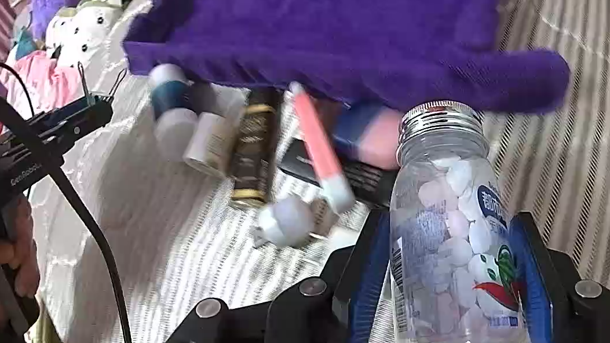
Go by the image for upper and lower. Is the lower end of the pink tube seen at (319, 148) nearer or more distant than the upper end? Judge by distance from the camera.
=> Nearer
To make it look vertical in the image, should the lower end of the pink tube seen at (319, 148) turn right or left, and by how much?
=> Turn it left by 21°
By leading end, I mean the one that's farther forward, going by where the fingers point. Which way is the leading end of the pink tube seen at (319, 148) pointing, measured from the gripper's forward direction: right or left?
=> Left
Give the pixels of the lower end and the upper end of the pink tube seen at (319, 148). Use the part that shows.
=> (345, 211) and (295, 83)
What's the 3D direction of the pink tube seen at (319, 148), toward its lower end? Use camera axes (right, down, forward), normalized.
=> (0.28, 0.78, -0.56)
